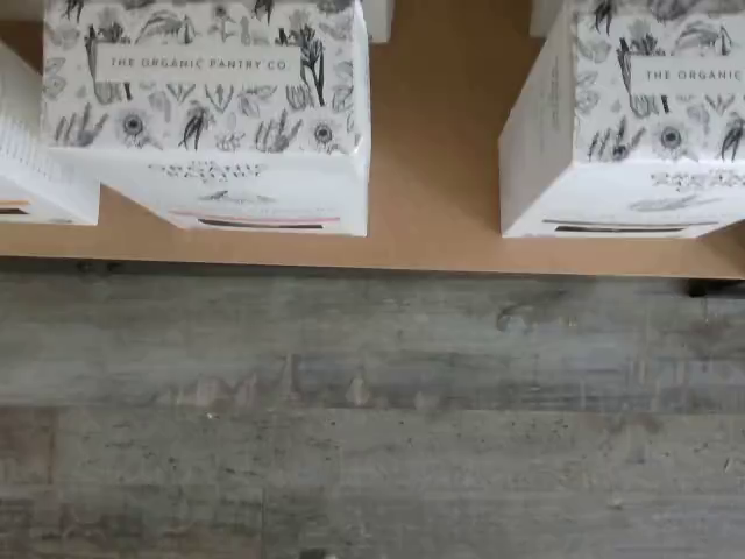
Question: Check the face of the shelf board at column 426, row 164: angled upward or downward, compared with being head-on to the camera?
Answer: upward

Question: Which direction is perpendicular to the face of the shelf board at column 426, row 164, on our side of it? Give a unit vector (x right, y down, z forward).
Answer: (-0.02, -0.09, -1.00)

